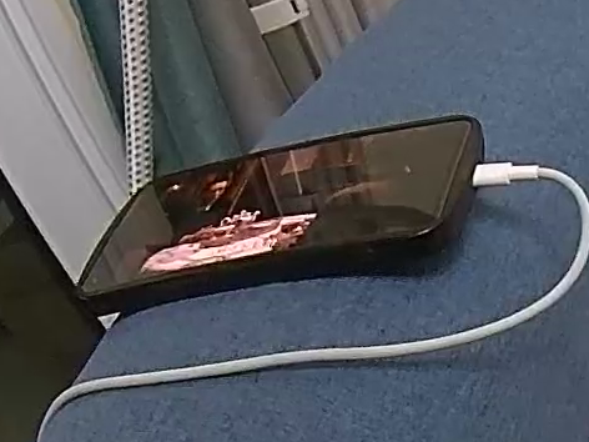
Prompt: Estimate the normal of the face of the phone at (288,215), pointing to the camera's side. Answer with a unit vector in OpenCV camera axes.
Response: x=-0.37, y=-0.77, z=-0.52

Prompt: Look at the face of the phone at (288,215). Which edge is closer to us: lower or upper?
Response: the lower edge

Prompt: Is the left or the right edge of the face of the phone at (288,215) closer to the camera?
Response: the right edge

